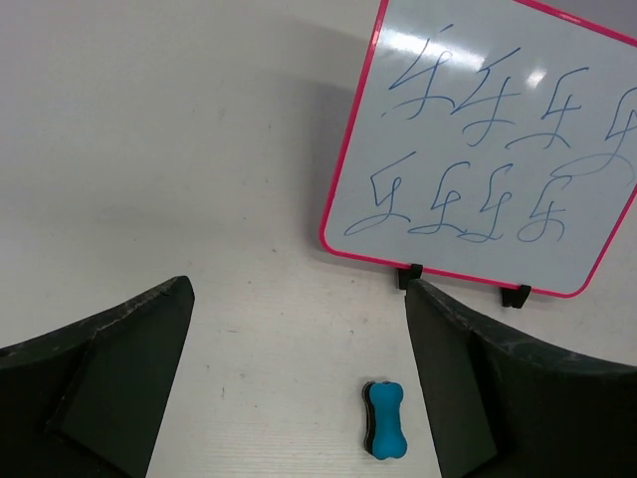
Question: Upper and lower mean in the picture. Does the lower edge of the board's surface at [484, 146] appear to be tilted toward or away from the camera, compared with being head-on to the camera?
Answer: Away from the camera.

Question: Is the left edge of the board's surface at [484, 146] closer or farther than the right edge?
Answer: Closer.

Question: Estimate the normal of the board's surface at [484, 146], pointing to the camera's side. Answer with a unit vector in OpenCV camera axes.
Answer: (0.16, 0.34, -0.93)

